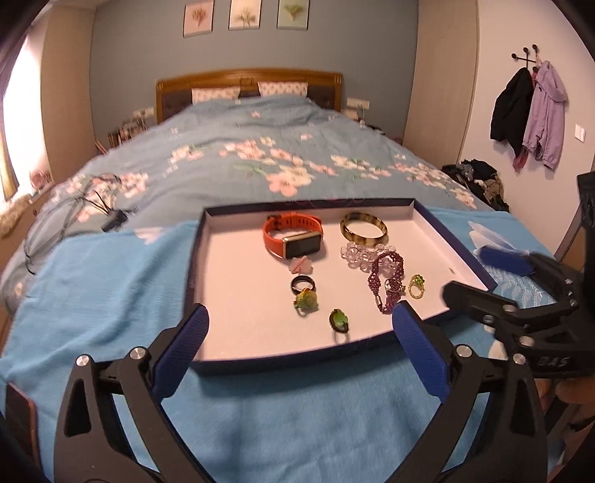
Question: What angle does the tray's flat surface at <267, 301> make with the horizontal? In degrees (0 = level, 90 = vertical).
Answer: 0°

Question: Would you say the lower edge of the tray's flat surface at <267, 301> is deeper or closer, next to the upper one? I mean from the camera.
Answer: closer

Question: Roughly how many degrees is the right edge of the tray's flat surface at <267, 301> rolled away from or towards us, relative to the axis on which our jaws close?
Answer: 3° away

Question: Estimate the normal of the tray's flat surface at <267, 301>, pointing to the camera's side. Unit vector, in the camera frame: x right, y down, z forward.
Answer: x=0.06, y=-0.77, z=-0.63

